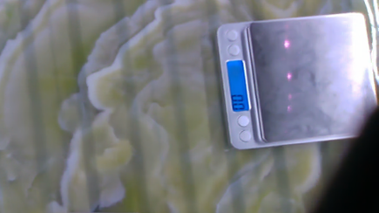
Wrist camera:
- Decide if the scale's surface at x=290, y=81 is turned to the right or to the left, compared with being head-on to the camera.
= To the right
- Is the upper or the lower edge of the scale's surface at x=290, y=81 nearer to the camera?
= The lower edge
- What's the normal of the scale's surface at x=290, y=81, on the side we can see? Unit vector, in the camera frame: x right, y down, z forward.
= x=0.22, y=-0.20, z=-0.95
